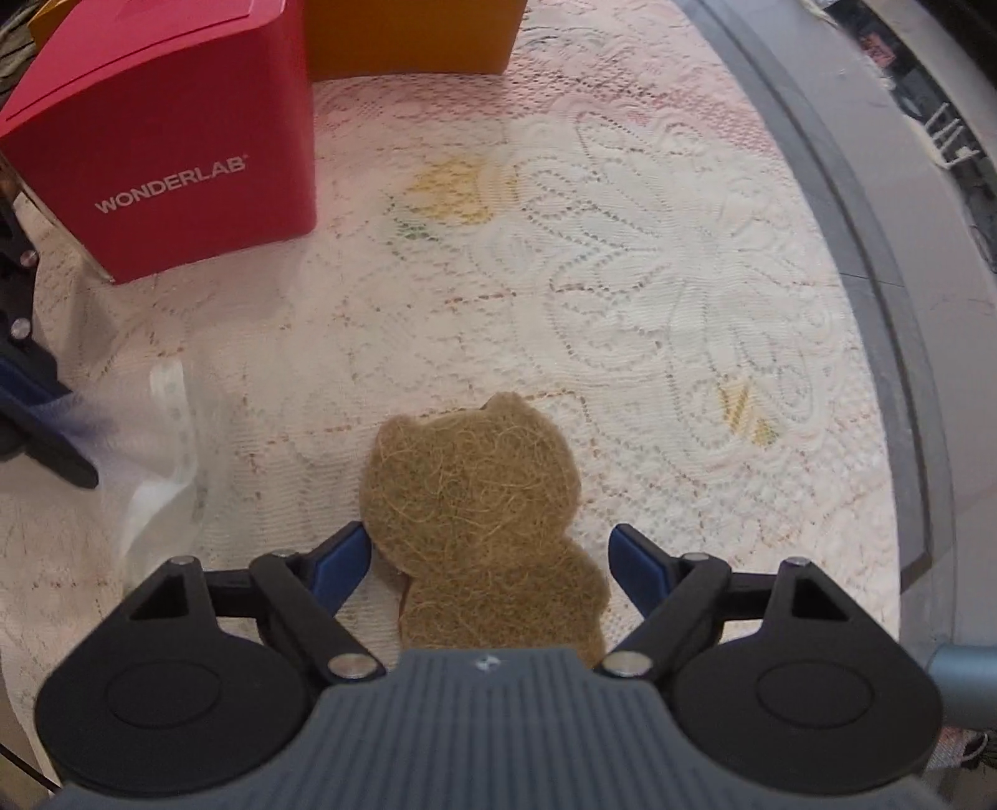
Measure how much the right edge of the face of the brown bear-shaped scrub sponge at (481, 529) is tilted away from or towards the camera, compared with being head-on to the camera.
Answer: Away by 10°.
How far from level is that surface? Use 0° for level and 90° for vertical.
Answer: 2°.
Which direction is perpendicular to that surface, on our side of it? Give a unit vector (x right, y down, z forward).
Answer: [0.21, -0.24, -0.95]
